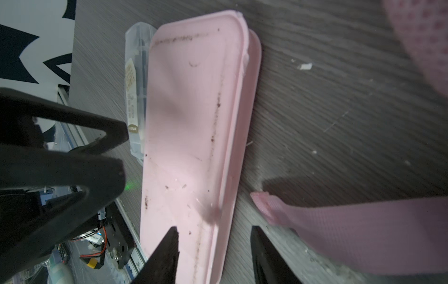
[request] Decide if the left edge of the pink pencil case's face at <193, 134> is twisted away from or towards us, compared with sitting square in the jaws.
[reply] Away from us
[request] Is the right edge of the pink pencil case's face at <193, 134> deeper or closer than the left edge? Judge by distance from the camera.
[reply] Closer
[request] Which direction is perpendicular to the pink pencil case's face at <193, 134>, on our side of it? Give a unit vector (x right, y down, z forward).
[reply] [-0.52, 0.10, -0.85]
